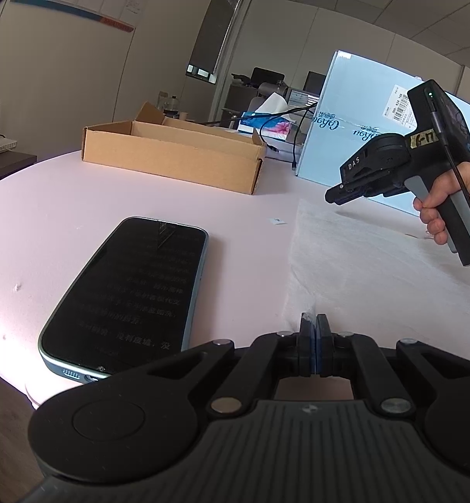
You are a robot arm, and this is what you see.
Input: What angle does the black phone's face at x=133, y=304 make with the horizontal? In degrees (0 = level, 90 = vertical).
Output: 1 degree
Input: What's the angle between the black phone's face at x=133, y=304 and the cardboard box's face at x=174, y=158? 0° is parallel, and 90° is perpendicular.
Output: 88 degrees
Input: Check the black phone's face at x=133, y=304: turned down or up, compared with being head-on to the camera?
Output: Up
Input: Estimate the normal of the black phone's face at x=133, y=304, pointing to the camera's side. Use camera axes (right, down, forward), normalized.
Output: (0.18, -0.86, -0.48)
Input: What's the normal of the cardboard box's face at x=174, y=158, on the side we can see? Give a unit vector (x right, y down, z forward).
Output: (-0.10, 0.50, -0.86)
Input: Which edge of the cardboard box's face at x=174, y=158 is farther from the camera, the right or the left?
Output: Left
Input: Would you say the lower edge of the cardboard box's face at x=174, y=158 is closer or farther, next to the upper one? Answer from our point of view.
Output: Farther
